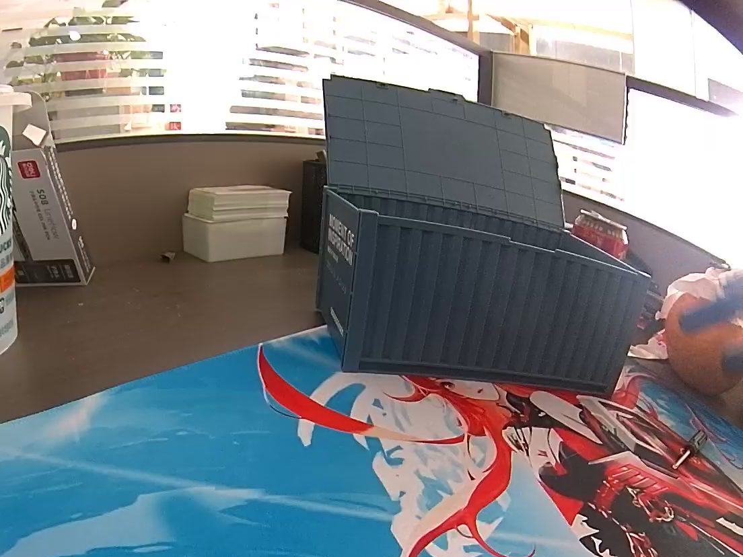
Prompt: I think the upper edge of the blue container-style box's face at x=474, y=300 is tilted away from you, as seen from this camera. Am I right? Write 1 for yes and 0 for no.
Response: 0

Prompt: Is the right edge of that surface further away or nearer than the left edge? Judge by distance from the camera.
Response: further away

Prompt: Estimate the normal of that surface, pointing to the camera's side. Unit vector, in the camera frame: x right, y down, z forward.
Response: [0.22, 0.29, -0.93]

